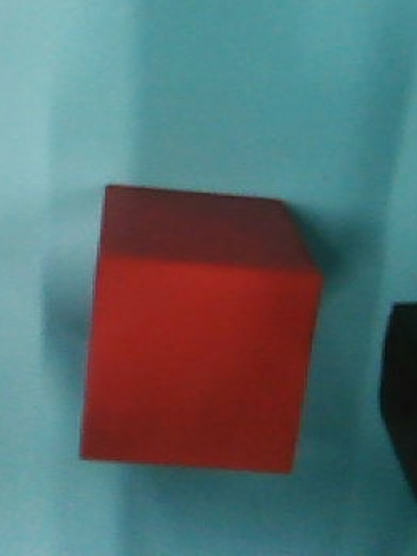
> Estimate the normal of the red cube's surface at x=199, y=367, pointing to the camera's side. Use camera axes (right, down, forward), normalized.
[0.09, 0.35, -0.93]
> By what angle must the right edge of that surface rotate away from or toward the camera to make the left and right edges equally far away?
Turn it toward the camera by 5°
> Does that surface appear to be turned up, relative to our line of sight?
No
